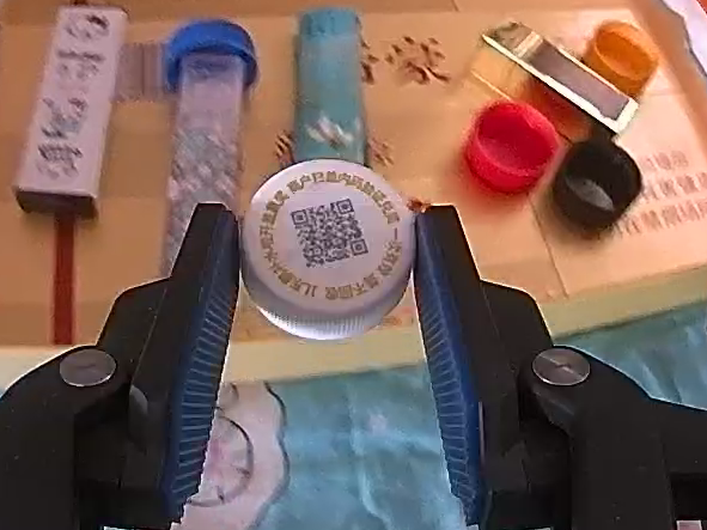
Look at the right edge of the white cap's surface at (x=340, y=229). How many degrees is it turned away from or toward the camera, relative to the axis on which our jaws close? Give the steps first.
Normal (right, down, forward): x=0.13, y=-0.33, z=-0.94
Line between the fingertips: x=1.00, y=0.00, z=0.04
Result: 5 degrees away
